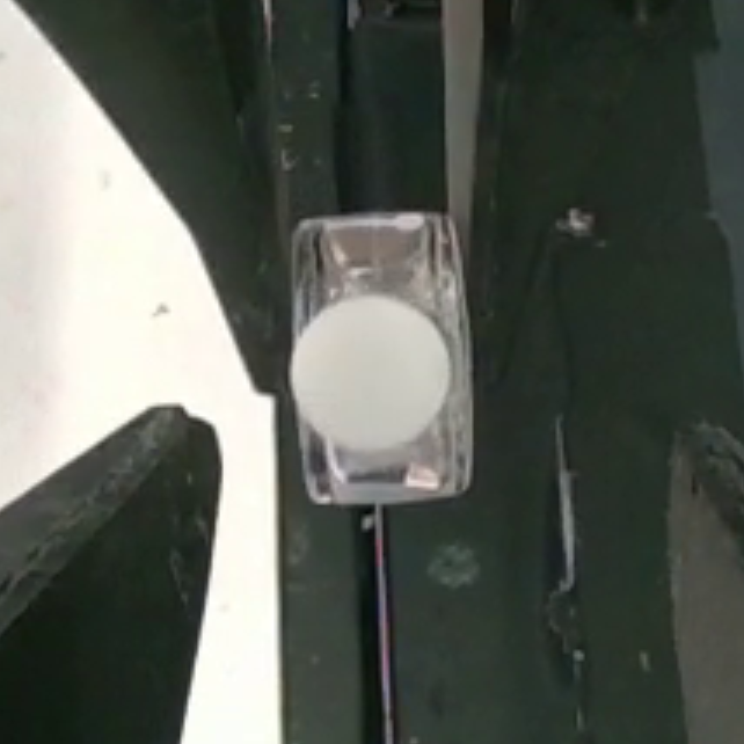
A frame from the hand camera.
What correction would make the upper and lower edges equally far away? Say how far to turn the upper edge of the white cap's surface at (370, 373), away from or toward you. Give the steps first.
Normal (right, down, forward): (-0.02, -0.05, -1.00)
Result: turn it 3 degrees toward me

